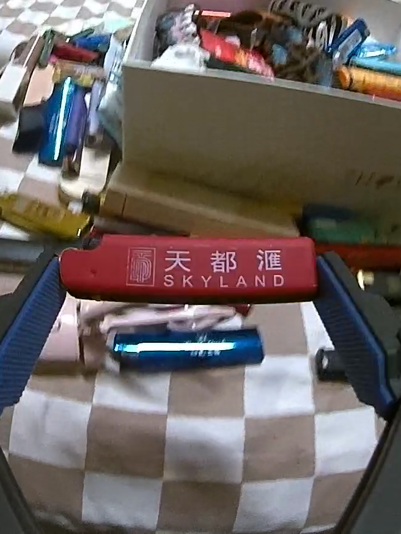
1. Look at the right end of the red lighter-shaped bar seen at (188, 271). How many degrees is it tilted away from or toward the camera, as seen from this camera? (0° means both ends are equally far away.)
7 deg toward the camera
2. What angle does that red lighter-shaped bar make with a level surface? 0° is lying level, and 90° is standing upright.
13 deg
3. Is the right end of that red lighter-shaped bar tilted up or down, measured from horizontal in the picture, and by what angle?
0 deg
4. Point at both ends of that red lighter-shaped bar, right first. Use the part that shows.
(316, 268) and (59, 266)
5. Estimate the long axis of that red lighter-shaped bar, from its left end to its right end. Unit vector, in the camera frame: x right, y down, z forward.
x=1.00, y=0.00, z=-0.07
